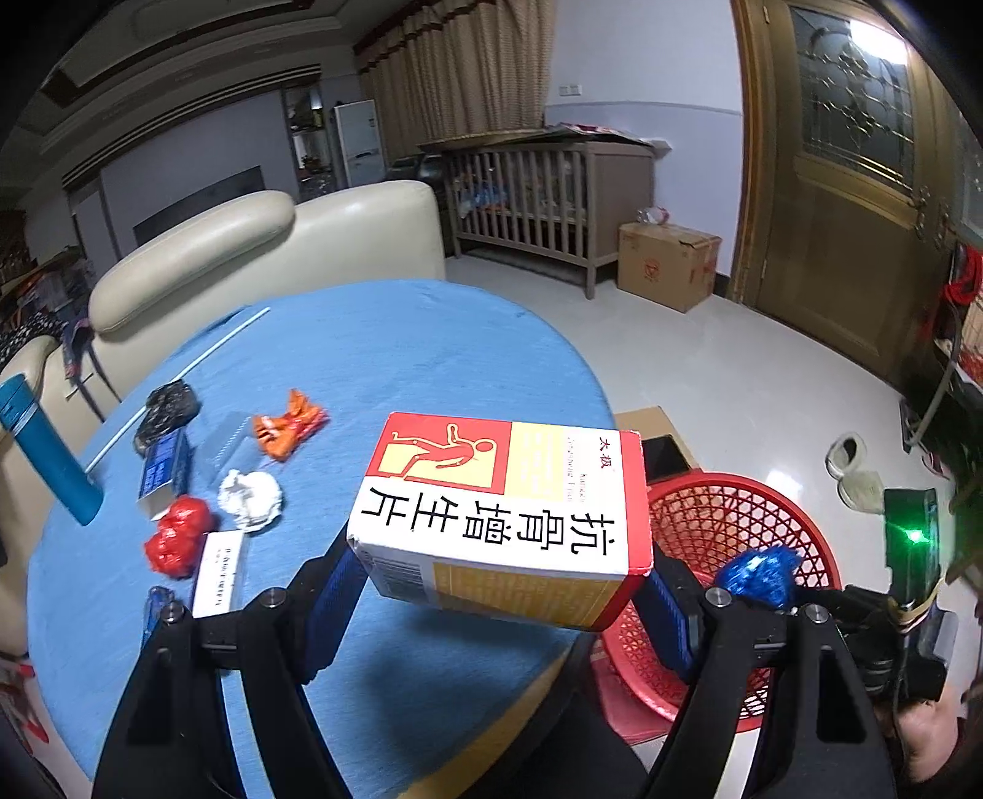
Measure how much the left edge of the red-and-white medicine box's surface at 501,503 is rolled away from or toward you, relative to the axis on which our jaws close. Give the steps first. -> Normal (right, down, forward): x=-0.07, y=-0.72, z=-0.69
Line between the fingertips: x=1.00, y=0.01, z=0.02
Result: 5 deg away
